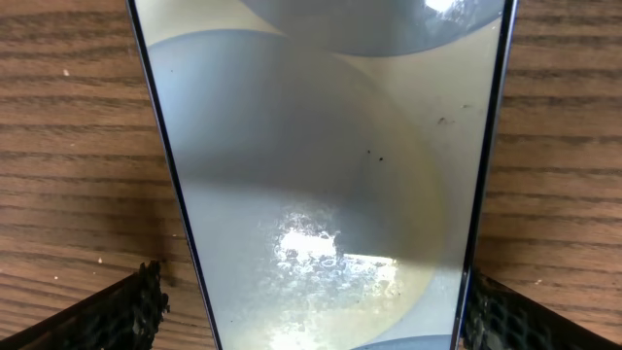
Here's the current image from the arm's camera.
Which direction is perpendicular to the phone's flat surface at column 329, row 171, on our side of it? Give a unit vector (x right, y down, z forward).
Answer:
x=-0.09, y=0.37, z=-0.92
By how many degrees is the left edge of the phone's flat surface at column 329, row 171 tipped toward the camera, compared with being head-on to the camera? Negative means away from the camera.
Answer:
-2
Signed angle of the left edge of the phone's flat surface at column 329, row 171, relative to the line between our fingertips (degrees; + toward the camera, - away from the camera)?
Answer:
-5
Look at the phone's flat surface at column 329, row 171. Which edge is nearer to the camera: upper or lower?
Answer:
Upper.
